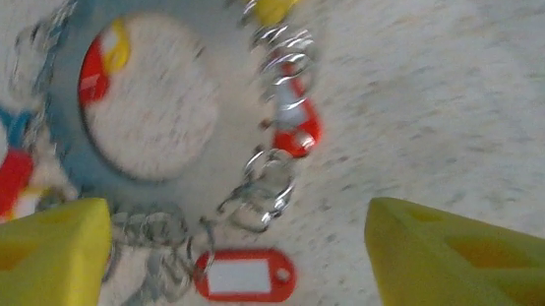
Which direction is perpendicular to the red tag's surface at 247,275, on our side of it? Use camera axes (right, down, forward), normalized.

(-0.28, 0.13, -0.95)

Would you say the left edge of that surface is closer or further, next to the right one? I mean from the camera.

Further.

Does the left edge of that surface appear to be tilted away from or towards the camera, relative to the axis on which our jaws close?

Away.

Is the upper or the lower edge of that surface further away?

Lower.

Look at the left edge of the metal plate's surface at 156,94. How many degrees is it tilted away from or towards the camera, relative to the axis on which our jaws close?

20 degrees away.

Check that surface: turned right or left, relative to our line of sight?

Left.

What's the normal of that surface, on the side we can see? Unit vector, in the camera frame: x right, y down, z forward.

(-0.25, 0.15, -0.96)

